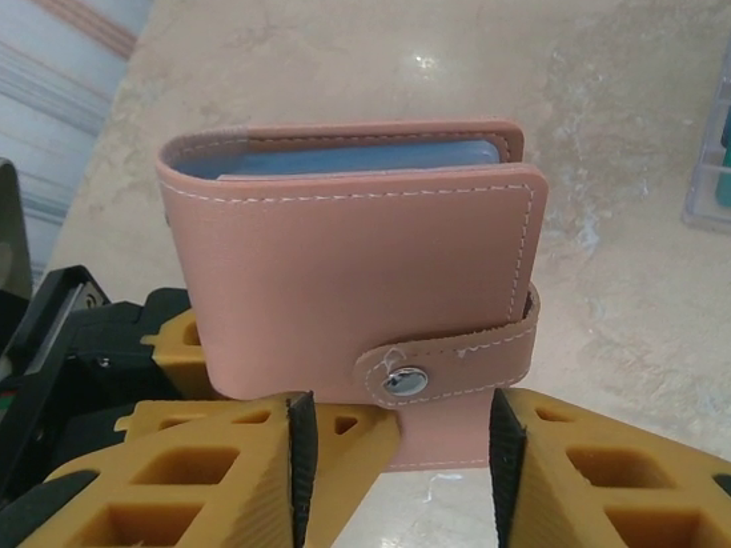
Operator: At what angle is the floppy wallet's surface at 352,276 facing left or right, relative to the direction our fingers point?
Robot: right by 3 degrees
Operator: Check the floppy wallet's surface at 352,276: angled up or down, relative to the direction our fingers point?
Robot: down
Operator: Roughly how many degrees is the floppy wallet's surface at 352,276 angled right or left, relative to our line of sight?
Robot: left by 2 degrees
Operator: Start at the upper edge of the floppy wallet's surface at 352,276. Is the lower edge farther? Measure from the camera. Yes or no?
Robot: yes
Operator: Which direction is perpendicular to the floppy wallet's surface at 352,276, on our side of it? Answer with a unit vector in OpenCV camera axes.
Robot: x=-0.01, y=0.66, z=-0.75
